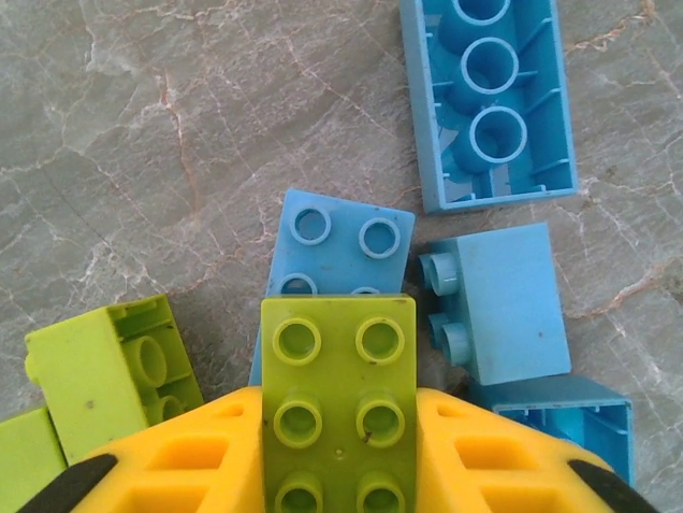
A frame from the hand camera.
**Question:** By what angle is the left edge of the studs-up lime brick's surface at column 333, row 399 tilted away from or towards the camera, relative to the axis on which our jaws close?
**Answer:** 0°

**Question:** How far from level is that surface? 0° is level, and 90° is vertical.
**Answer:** 2°

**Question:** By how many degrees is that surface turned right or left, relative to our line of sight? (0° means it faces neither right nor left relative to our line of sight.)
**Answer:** 2° left

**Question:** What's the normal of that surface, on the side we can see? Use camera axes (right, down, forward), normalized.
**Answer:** (-0.01, -0.03, -1.00)

